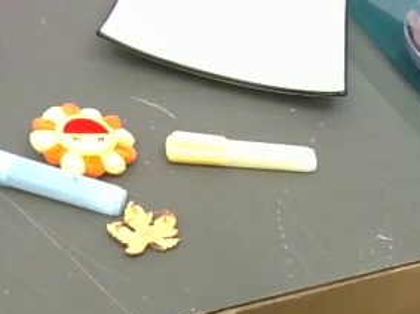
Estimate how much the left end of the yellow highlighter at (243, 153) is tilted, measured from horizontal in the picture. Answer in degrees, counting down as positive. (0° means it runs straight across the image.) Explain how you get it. Ends: left (165, 146); right (317, 161)
Result: -6
